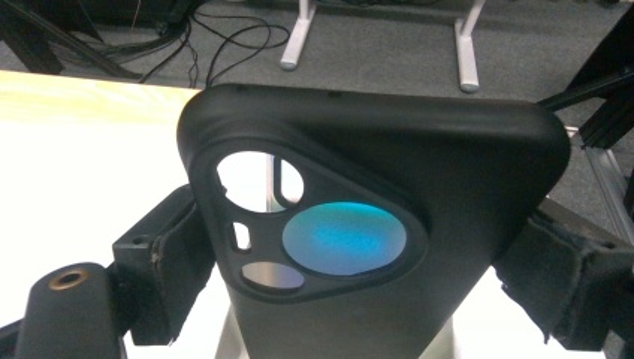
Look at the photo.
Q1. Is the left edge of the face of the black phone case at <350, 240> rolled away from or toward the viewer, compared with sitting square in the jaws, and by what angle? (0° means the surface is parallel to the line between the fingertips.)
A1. away from the viewer by 2 degrees

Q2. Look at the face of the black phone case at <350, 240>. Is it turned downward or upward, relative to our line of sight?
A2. downward

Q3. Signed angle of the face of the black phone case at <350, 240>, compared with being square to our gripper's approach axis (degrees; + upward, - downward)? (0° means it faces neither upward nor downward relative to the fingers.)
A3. -18

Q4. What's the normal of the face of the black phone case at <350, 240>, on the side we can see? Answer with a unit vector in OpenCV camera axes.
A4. [-0.04, 0.59, -0.81]

